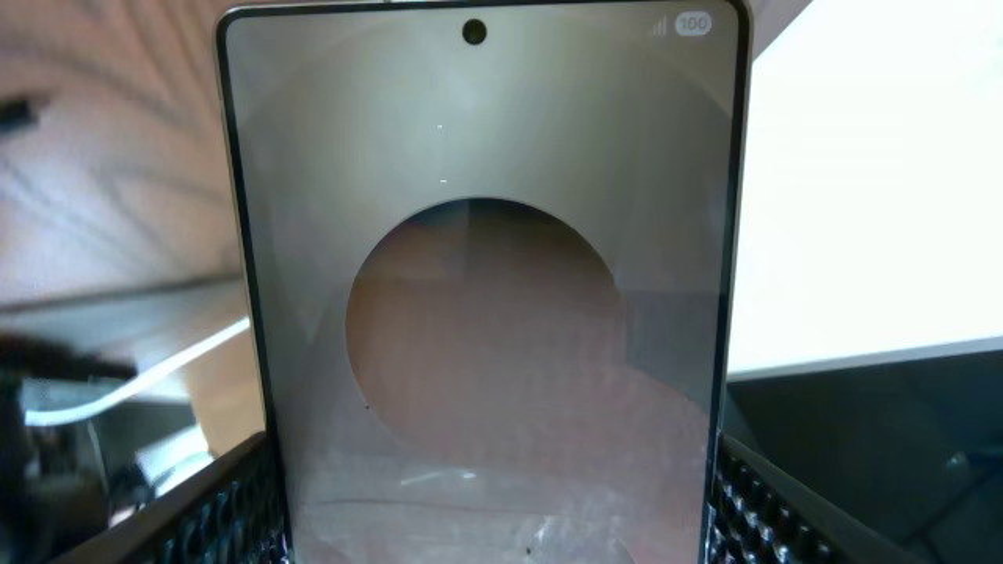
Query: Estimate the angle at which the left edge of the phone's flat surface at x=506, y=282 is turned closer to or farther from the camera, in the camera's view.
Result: Farther by 1°.
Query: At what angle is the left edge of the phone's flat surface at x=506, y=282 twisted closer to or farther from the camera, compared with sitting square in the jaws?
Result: Farther by 1°.
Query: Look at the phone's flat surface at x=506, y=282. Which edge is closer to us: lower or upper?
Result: Upper.
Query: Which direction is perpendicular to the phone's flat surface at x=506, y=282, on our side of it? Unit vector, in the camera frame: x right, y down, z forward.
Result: [-0.03, 0.23, -0.97]
